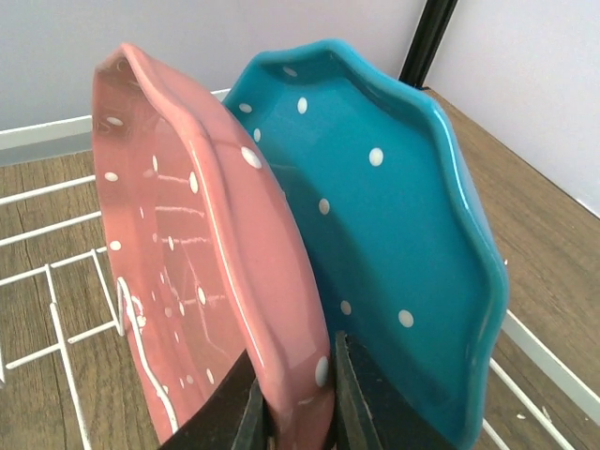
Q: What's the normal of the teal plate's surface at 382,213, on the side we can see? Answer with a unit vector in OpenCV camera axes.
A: x=-0.81, y=0.14, z=-0.57
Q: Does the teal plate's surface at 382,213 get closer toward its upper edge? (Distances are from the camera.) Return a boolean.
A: true
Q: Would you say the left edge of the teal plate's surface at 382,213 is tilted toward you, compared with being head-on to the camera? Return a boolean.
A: false
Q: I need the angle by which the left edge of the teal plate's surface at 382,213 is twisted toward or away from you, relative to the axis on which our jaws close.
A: away from me by 54 degrees
